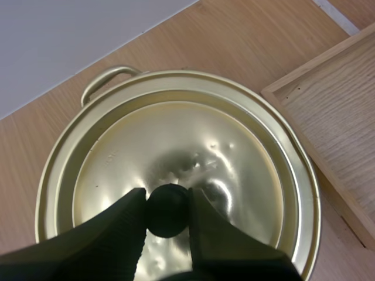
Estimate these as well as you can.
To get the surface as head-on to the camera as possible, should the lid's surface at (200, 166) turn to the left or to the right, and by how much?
0 degrees

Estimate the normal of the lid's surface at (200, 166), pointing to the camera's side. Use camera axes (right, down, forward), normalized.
x=-0.07, y=-0.11, z=-0.99

